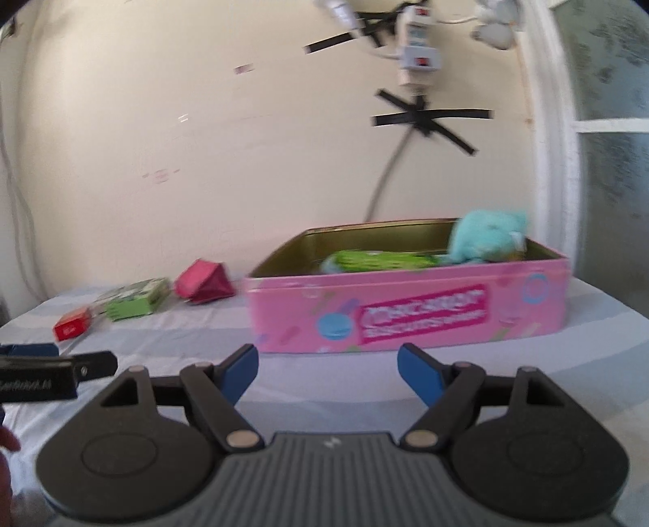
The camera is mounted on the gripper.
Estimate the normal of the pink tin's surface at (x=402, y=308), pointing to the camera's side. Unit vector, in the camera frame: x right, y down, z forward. [-0.14, 0.26, -0.95]
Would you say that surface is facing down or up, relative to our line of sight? down
